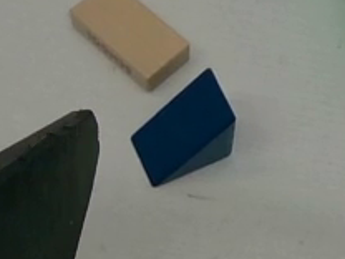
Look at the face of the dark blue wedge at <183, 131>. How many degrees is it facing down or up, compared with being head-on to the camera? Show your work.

Normal (right, down, forward): x=-0.60, y=-0.03, z=-0.80
Result: 2° up

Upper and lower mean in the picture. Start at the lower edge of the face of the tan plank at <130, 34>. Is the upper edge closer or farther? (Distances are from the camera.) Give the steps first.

Normal (right, down, forward): x=-0.04, y=-0.40, z=-0.92
Result: Farther

